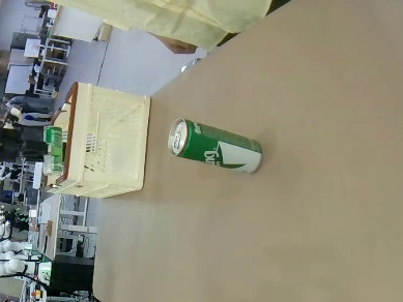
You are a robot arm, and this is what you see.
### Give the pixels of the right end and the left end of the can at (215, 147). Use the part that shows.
(260, 161) and (169, 134)

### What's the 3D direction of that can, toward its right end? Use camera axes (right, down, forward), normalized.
x=0.86, y=0.23, z=0.46

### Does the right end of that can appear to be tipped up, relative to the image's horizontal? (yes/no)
no

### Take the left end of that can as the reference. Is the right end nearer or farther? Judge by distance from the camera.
farther

